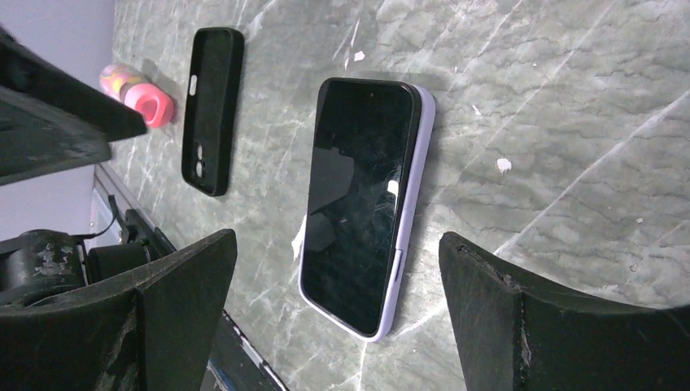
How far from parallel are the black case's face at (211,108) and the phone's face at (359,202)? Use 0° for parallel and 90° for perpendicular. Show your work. Normal (right, down, forward): x=-0.68, y=0.04, z=-0.73
Other normal: x=-0.67, y=0.09, z=-0.73
Result: 3°
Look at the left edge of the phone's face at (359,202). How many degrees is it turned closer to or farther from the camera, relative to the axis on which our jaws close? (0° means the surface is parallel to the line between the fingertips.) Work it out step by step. Normal (right, down, forward): x=-0.67, y=0.09, z=-0.73
Line between the fingertips: x=1.00, y=0.00, z=-0.02
Result: 41° farther
